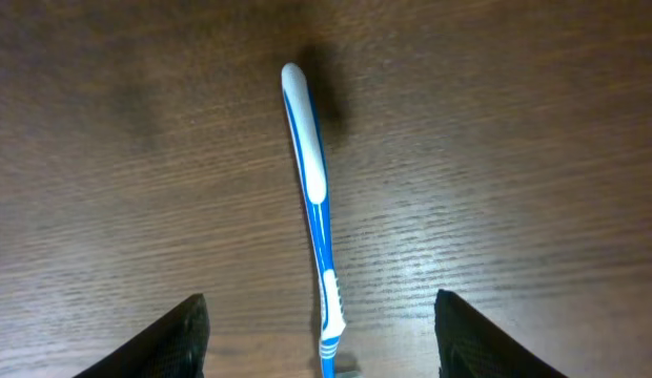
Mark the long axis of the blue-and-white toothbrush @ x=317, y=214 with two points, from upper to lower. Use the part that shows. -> x=295, y=62 and x=341, y=376
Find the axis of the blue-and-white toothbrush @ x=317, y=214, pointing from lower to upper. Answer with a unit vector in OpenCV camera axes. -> x=-0.12, y=-0.90, z=-0.42
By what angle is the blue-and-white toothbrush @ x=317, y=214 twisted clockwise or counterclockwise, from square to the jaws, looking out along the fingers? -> 8° counterclockwise
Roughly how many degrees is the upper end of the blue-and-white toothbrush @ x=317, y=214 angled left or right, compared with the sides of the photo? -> 8° left
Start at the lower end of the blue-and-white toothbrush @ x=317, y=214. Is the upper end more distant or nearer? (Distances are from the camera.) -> nearer
